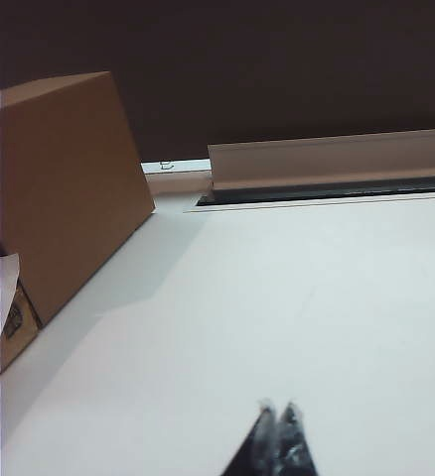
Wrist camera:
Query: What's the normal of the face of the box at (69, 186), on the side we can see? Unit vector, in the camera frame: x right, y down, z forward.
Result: x=0.94, y=-0.05, z=-0.34
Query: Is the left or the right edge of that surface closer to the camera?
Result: the left edge
